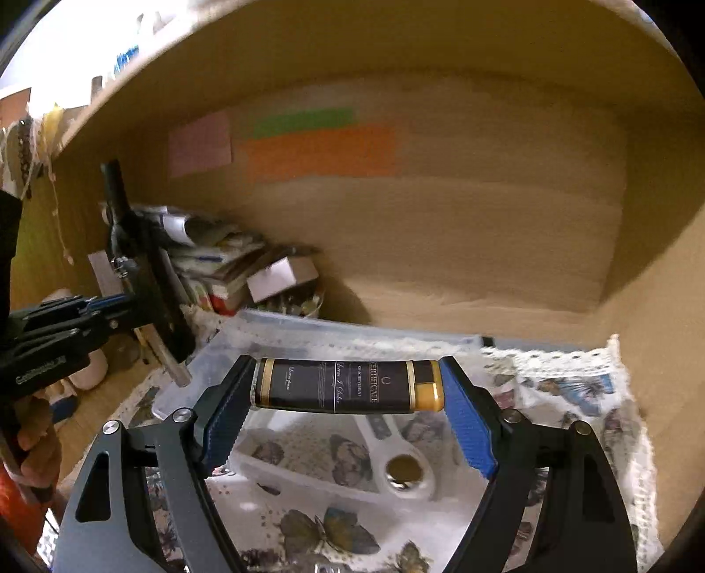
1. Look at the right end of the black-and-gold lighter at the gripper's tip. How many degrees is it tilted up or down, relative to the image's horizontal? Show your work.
Ends: right 445,386; left 252,383
Result: Down by 1°
